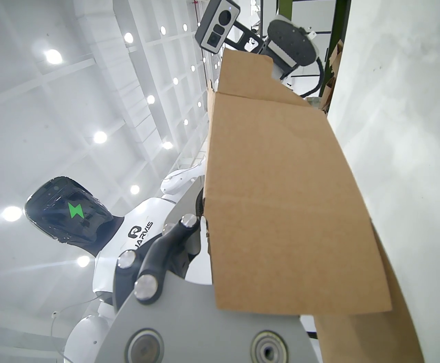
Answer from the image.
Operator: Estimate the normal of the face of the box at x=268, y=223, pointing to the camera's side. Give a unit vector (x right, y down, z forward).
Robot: x=0.08, y=-0.48, z=-0.87
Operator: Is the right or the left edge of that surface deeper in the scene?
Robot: The right edge.
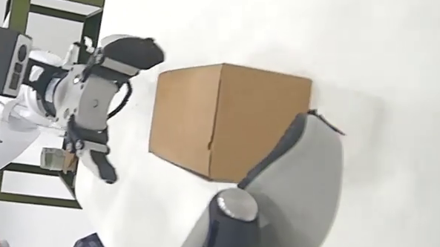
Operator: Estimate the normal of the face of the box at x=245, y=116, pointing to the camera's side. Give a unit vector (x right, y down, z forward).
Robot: x=0.43, y=0.05, z=-0.90
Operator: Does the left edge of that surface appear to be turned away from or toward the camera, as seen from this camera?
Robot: Toward the camera.
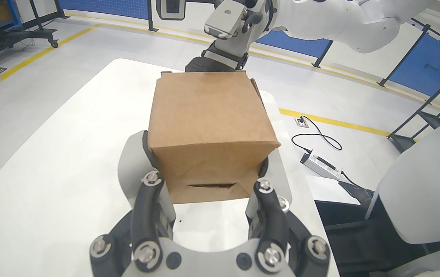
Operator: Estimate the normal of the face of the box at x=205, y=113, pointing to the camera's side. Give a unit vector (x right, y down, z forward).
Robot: x=0.06, y=-0.70, z=-0.71
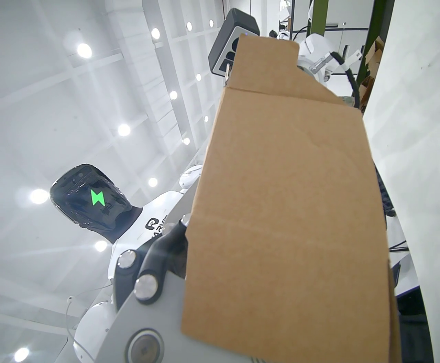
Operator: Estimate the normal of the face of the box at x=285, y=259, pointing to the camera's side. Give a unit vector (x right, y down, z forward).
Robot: x=-0.04, y=-0.36, z=-0.93
